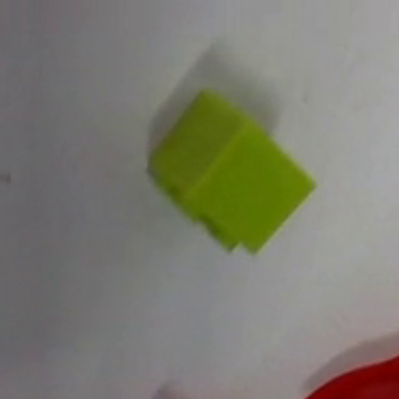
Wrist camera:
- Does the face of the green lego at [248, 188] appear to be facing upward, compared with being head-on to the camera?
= No
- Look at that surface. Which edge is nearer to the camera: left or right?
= The left edge
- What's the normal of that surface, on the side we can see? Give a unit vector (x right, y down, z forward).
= (0.26, 0.30, -0.92)
